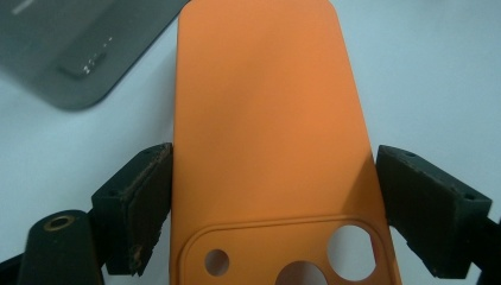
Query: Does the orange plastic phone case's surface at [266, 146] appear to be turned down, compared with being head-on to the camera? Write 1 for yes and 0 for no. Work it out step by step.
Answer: Normal (right, down, forward): x=0.01, y=-0.35, z=-0.94
Result: 0
